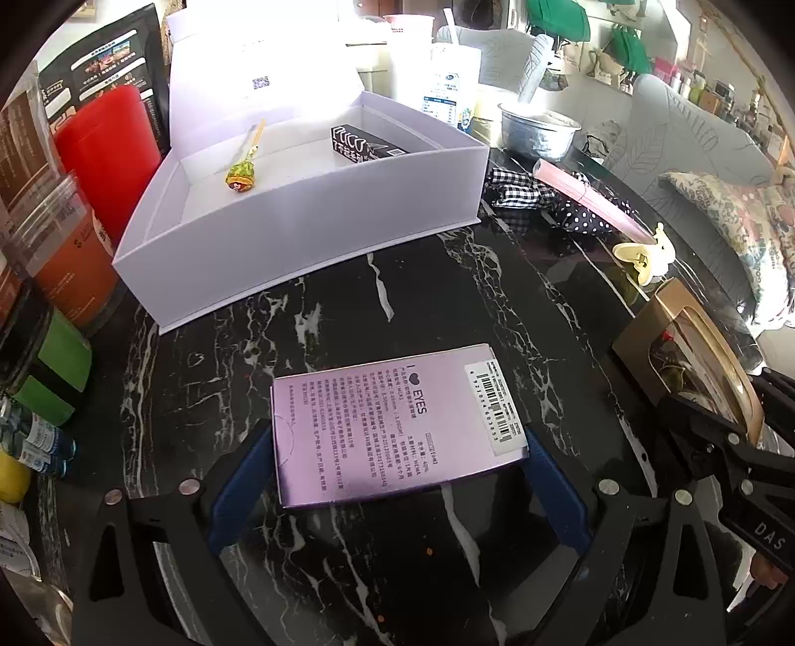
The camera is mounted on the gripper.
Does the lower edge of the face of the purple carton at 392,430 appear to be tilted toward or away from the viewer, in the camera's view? Toward.
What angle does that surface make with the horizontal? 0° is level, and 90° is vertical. 2 degrees.
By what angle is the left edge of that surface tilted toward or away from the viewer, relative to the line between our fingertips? 0 degrees.
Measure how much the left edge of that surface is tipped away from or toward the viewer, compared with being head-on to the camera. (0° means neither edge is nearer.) Toward by 1 degree.
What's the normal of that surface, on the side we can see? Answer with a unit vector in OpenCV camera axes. x=0.02, y=-0.56, z=-0.83
